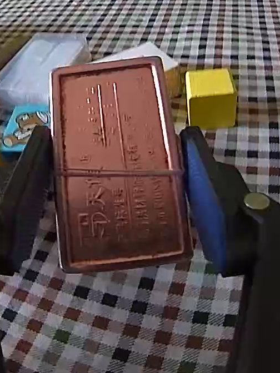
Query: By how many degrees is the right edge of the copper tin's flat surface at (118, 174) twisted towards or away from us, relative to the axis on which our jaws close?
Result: 4 degrees towards us
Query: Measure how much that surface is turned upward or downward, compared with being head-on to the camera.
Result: 11 degrees upward
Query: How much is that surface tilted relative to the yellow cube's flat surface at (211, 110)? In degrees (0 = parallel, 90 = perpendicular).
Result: 61 degrees
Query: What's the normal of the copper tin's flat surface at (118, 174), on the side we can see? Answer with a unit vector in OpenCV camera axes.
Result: x=0.01, y=-0.15, z=-0.99
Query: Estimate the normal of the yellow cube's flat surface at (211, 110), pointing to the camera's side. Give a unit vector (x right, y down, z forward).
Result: x=-0.03, y=0.80, z=-0.60
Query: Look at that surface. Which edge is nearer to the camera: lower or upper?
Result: the upper edge
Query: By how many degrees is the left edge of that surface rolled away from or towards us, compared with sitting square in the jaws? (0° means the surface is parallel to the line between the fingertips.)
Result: 5 degrees away from us
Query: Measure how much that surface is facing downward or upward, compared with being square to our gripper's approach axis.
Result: 15 degrees downward
